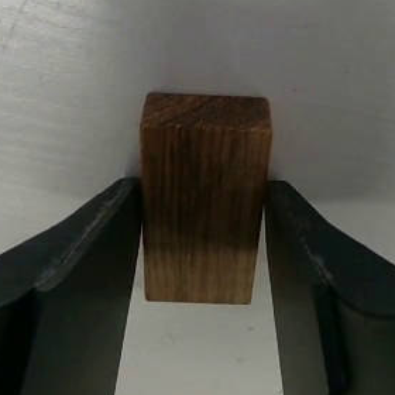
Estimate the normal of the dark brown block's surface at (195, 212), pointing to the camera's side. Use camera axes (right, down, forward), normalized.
(-0.05, 0.62, -0.78)

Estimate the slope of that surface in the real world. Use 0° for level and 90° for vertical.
2°

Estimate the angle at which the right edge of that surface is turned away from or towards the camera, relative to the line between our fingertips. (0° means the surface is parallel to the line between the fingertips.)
0°

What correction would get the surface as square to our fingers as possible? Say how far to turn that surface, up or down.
Turn it 20° down

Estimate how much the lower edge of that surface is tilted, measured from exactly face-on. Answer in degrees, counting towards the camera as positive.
-40

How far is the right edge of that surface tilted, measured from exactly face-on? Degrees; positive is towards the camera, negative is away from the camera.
4

